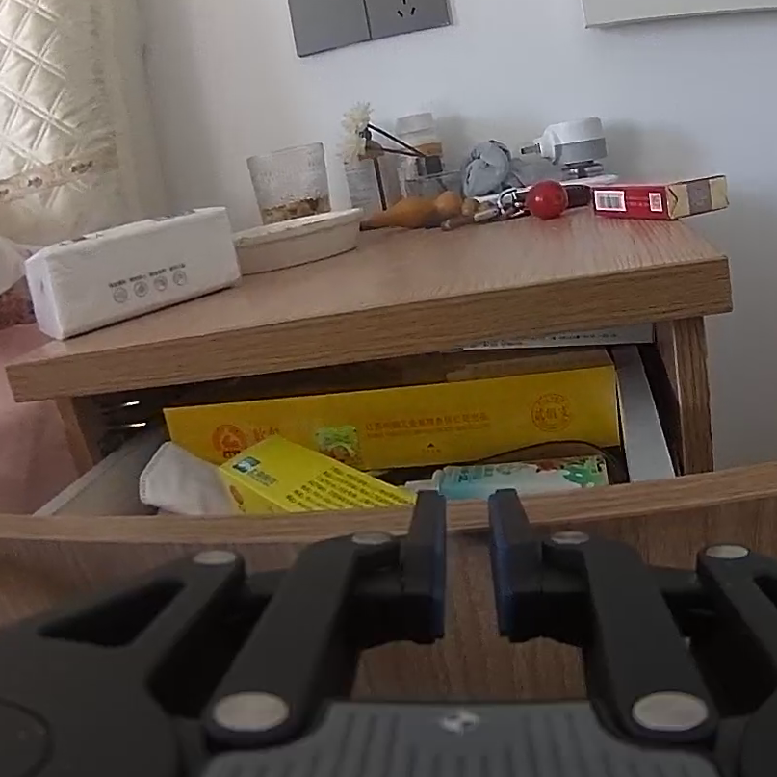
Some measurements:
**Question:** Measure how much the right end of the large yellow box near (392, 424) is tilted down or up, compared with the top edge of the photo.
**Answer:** 3 degrees up.

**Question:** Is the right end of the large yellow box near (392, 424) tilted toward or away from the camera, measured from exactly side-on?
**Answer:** Toward.

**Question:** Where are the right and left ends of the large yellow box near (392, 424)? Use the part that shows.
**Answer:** (619, 410) and (165, 431)

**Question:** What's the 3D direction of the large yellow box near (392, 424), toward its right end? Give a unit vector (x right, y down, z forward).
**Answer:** (0.97, -0.06, -0.23)

